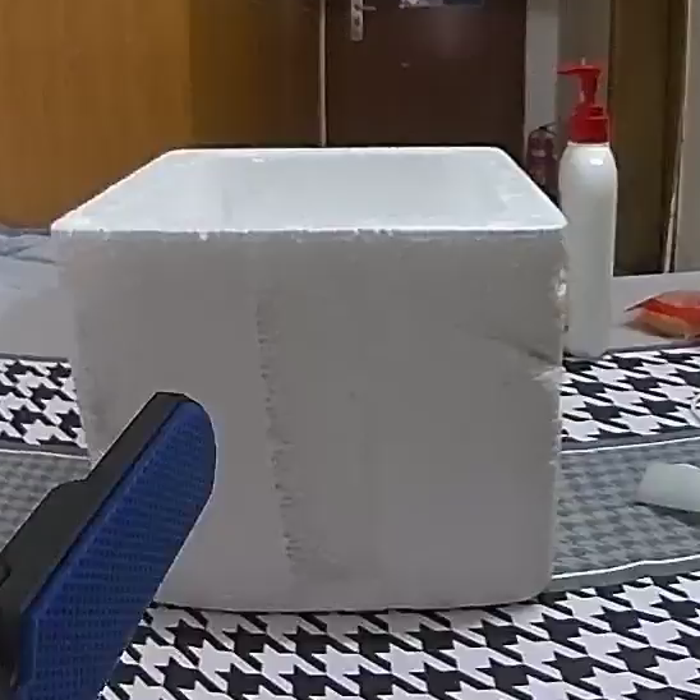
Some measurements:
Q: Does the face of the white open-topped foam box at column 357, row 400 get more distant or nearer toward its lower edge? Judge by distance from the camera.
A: More distant.
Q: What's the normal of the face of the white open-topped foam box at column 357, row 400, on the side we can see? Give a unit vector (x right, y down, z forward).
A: [-0.03, 0.40, -0.92]
